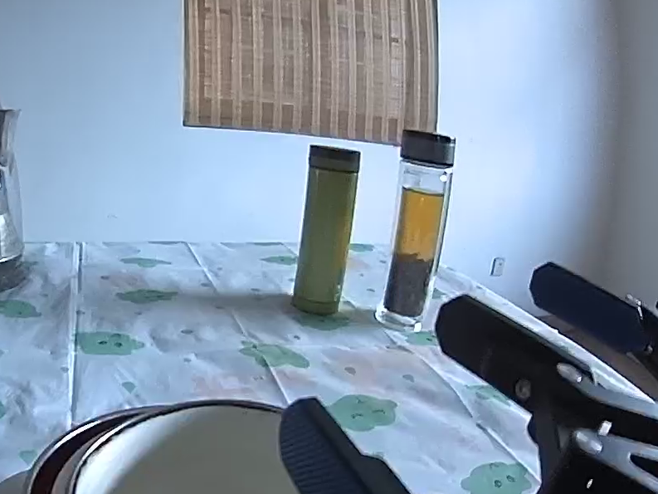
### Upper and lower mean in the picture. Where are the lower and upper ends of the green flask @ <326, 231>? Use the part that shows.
<313, 314> and <334, 147>

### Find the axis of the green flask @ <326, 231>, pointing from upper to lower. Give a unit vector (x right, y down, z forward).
(-0.14, 0.97, 0.21)

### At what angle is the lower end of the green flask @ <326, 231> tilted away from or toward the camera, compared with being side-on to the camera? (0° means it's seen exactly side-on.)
away by 11°

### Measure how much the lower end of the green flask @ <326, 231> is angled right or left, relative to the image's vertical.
left by 7°

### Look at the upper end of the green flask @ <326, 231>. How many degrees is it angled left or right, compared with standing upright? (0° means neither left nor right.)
0°

